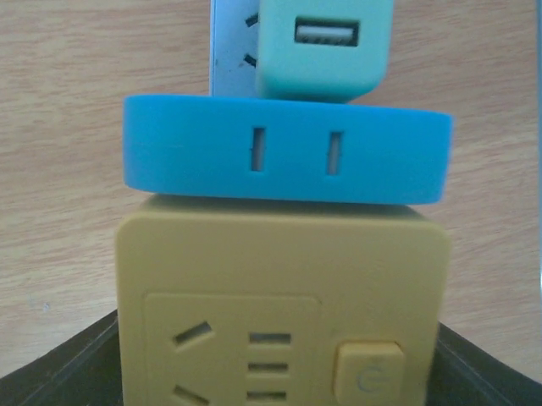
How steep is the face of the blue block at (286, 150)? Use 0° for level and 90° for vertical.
3°
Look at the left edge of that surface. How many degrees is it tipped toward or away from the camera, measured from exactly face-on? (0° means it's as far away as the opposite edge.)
5° toward the camera
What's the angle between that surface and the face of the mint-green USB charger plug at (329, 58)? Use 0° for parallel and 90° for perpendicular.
3°
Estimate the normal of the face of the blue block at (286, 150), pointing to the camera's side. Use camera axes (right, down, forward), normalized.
x=0.04, y=0.16, z=-0.99
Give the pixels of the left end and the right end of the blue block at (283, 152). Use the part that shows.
(123, 143) and (448, 162)
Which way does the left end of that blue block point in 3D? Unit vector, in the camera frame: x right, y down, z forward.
x=-1.00, y=-0.05, z=-0.05
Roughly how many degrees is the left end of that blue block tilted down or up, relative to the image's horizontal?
3° up
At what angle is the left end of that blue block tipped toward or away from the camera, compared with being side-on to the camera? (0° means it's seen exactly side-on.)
6° toward the camera
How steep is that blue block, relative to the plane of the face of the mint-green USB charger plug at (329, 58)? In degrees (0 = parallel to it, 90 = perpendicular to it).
2°
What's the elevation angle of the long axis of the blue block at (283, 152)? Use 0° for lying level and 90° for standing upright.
1°
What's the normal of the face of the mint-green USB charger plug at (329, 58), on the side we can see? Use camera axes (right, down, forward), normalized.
x=0.08, y=0.19, z=-0.98
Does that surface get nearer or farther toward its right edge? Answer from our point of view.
farther
